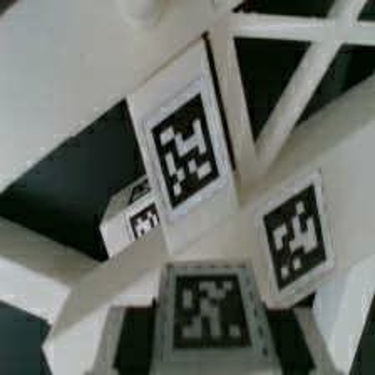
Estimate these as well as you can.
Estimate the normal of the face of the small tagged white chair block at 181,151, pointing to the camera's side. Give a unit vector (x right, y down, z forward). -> x=0.00, y=0.24, z=-0.97
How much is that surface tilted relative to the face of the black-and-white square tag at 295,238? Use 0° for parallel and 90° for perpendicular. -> 2 degrees
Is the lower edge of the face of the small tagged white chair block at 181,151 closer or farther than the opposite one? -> Farther
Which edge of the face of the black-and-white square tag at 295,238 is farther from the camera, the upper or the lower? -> Lower
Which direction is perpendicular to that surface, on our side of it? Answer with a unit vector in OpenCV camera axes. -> x=0.00, y=0.27, z=-0.96
